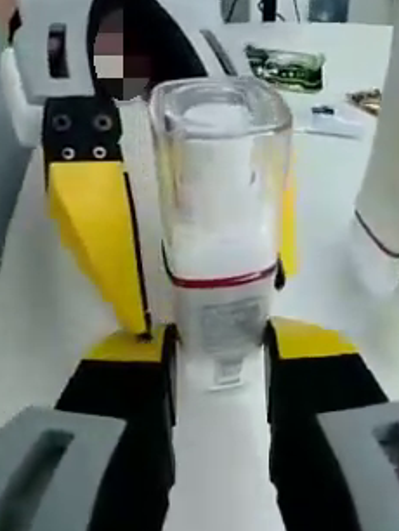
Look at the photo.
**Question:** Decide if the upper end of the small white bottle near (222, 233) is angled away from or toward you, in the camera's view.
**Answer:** toward

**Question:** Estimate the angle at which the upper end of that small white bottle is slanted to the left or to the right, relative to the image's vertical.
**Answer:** 1 degree right

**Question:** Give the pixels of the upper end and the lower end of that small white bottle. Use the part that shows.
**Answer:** (223, 77) and (220, 387)

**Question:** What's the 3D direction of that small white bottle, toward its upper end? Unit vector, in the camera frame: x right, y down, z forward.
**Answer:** (-0.02, -0.77, -0.64)

